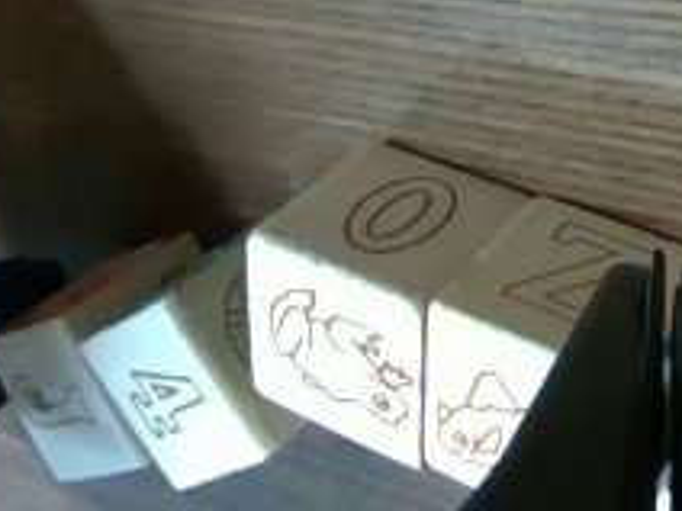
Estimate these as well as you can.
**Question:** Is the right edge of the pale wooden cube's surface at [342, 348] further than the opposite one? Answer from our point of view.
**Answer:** no

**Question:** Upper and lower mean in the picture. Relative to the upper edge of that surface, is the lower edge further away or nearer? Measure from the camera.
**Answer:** further away

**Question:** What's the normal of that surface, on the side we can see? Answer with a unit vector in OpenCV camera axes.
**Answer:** (-0.60, 0.50, -0.63)

